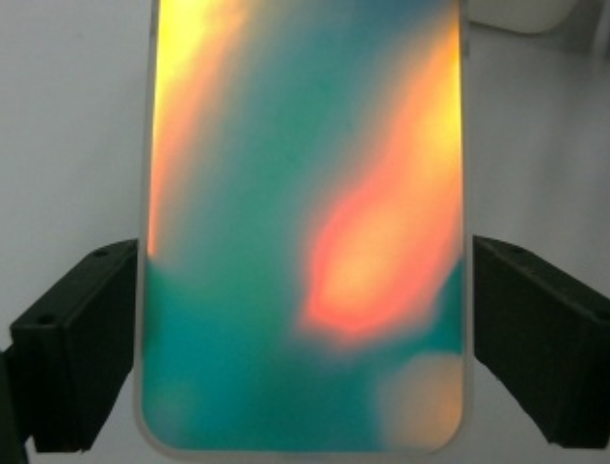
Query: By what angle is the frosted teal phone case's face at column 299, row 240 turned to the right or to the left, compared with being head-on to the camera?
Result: 3 deg right
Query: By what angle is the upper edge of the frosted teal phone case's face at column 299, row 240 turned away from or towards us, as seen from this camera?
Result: 3 deg away
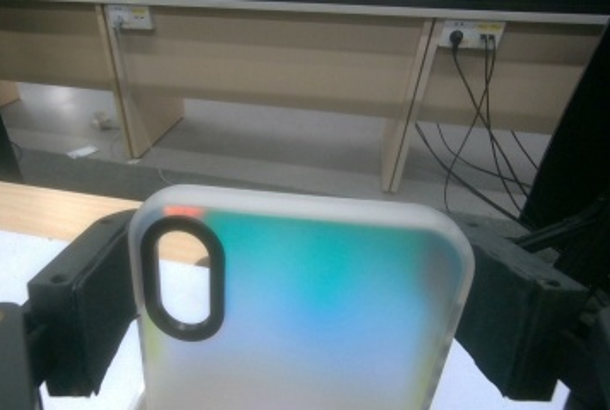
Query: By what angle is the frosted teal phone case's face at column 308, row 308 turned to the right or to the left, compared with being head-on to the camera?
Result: 4 deg right
